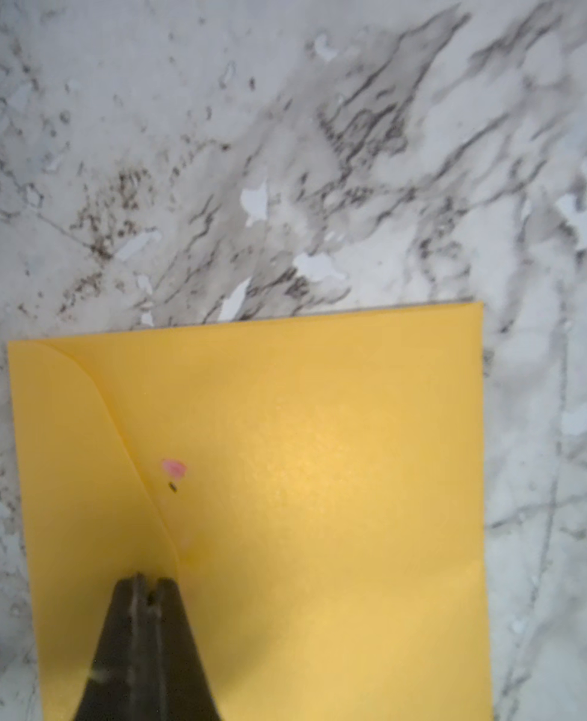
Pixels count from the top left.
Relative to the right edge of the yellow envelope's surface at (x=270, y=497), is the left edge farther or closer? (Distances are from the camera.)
closer
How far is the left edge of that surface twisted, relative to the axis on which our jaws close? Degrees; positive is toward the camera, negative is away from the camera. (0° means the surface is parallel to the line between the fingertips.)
0
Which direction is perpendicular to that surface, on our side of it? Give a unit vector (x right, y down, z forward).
x=0.36, y=0.07, z=-0.93
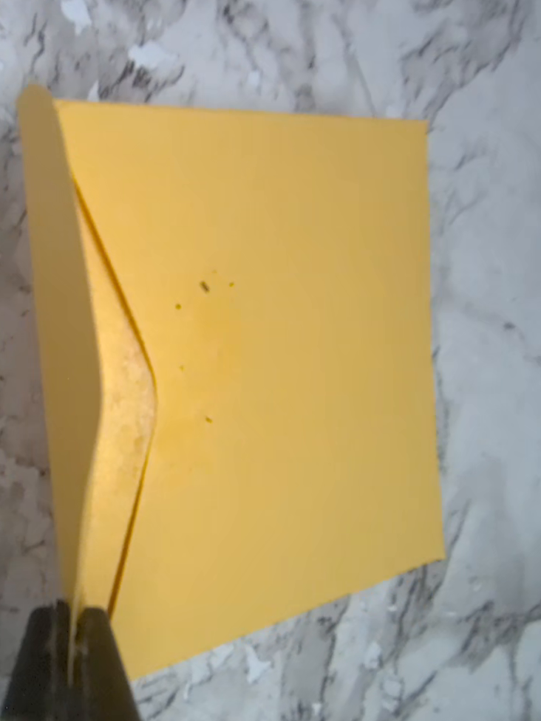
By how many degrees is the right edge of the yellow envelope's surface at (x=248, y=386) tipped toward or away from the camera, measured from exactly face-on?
39 degrees away from the camera
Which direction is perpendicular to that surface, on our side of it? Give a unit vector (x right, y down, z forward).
x=0.65, y=0.04, z=-0.76
